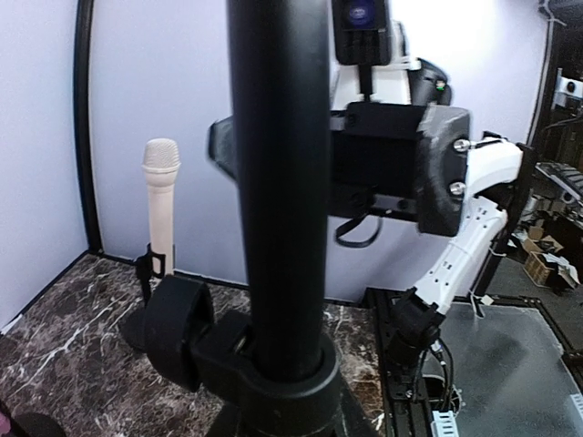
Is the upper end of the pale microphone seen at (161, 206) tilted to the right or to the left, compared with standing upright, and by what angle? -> 2° right
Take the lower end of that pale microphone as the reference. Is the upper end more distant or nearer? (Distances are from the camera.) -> Nearer
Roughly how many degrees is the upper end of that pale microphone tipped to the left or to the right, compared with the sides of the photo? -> 1° left
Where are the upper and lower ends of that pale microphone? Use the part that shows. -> (161, 138) and (164, 274)
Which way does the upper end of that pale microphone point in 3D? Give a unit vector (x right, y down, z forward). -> x=0.18, y=-0.86, z=-0.48
